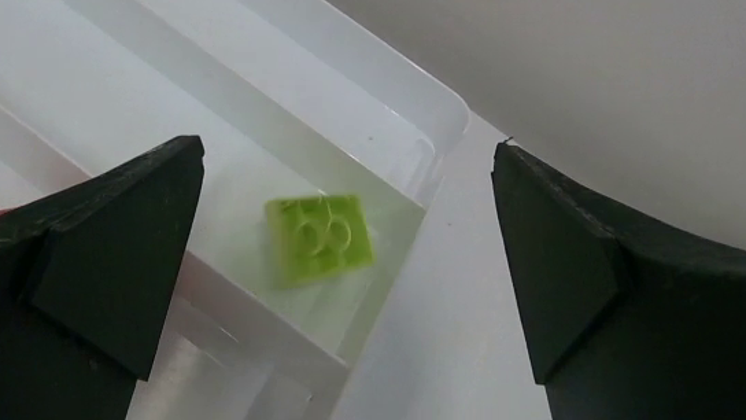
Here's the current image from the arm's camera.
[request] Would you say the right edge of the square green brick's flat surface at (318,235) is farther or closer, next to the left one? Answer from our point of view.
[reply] farther
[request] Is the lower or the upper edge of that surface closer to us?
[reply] the lower edge
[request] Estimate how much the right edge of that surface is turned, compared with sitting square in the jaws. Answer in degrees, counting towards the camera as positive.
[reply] -22
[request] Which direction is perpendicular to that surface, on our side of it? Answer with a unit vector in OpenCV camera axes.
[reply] (0.39, -0.35, -0.85)
